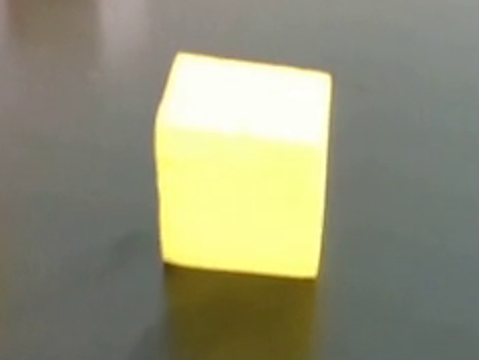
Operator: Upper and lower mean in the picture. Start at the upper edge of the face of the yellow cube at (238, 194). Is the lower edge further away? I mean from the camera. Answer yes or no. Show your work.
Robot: Normal (right, down, forward): [-0.07, 0.50, -0.87]
Result: Yes
